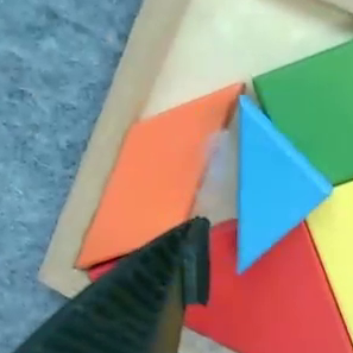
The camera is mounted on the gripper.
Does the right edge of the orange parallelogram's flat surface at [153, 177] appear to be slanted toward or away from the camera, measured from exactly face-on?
Toward

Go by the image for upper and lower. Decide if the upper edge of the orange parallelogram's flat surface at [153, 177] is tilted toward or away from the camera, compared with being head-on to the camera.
Toward

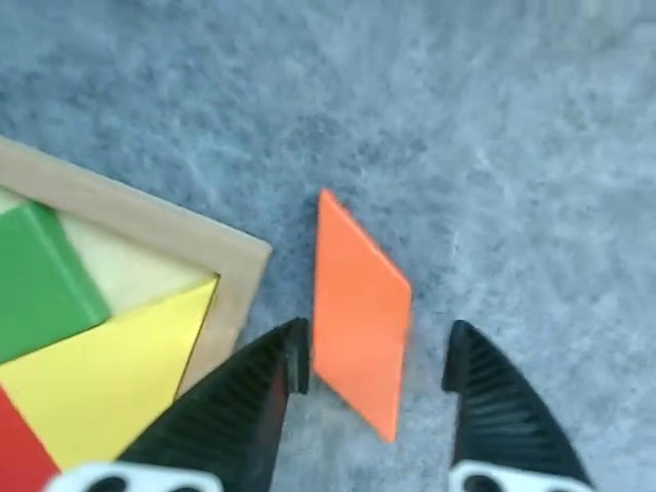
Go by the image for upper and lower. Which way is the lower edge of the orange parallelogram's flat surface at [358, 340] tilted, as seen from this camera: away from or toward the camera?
Away

